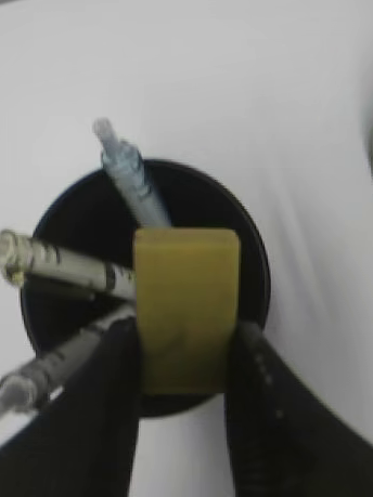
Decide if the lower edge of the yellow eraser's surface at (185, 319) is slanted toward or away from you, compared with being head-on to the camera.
Away
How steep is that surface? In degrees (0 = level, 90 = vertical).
23 degrees
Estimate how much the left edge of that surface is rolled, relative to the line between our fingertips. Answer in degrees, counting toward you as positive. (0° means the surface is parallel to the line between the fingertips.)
3
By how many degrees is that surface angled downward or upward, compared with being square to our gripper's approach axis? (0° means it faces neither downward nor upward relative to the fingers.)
Up by 11 degrees
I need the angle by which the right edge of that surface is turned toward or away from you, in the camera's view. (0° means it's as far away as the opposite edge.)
Away by 4 degrees
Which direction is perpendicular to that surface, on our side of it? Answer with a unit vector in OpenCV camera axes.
x=0.07, y=0.24, z=-0.97
